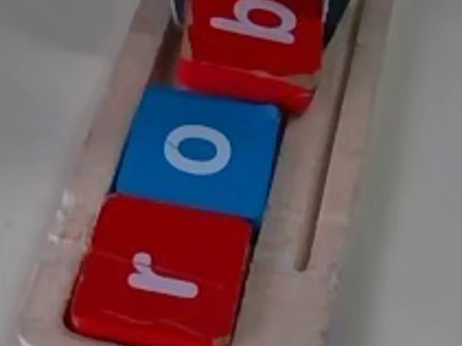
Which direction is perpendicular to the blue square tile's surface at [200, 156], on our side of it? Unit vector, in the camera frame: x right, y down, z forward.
(0.12, -0.62, -0.78)

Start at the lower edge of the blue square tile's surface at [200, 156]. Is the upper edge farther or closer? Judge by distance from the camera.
Farther.

